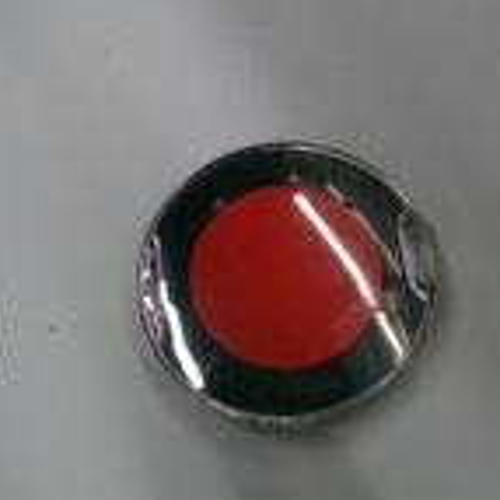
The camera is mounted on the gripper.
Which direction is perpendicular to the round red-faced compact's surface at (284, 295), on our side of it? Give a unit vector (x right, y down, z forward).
(-0.07, -0.35, -0.93)
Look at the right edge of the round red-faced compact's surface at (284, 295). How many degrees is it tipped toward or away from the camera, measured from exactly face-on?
toward by 2 degrees
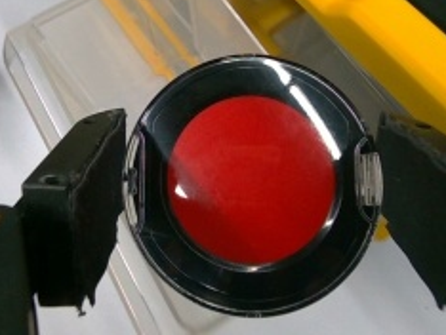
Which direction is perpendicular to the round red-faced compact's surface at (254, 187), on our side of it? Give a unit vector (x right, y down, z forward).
(0.00, -0.03, -1.00)
